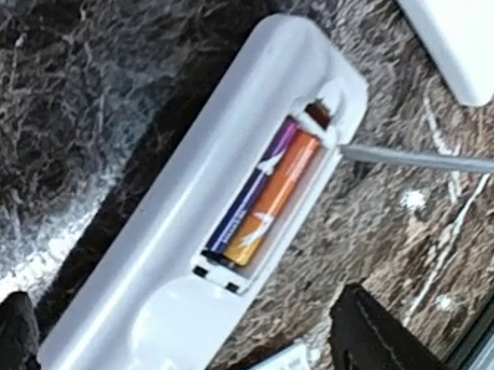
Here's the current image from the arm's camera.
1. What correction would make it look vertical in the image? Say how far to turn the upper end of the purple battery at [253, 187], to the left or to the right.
turn it 32° to the left
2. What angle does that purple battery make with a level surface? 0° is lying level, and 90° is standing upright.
0°
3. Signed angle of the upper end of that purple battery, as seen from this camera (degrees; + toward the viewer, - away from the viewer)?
-5
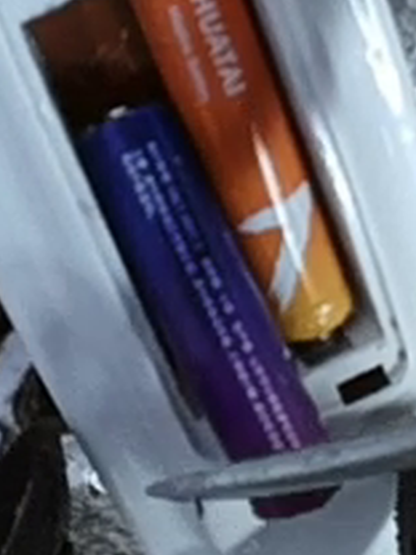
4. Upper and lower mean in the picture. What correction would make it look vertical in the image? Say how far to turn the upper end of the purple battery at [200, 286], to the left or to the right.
turn it 24° to the right
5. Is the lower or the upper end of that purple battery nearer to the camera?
the upper end
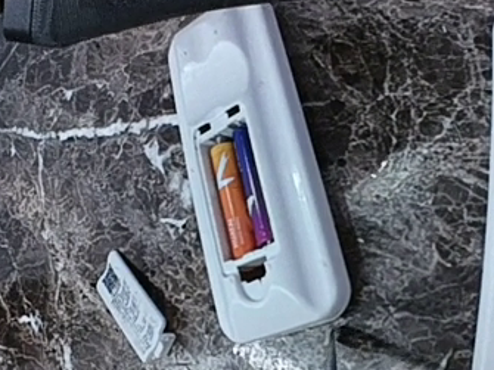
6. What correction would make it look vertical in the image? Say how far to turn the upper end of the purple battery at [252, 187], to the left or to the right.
turn it 13° to the right
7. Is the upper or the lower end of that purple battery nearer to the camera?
the lower end
